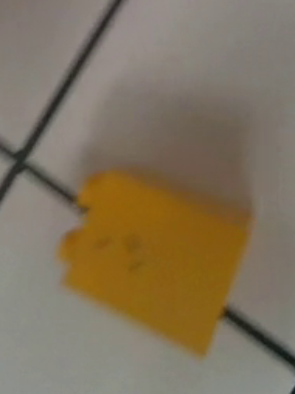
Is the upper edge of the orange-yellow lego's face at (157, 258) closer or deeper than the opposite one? Closer.
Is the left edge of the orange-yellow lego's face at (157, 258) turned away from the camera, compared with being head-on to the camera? Yes.
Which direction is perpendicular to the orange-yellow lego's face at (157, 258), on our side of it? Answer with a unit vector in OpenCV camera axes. [-0.16, 0.13, -0.98]
